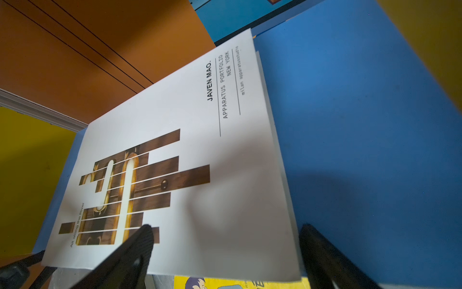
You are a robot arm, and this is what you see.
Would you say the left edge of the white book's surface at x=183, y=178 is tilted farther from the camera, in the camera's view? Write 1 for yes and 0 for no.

1

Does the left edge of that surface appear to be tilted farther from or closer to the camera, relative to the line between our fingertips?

farther from the camera

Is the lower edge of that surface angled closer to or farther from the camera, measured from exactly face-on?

closer to the camera

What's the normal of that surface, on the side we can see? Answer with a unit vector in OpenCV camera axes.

[-0.44, -0.33, -0.83]

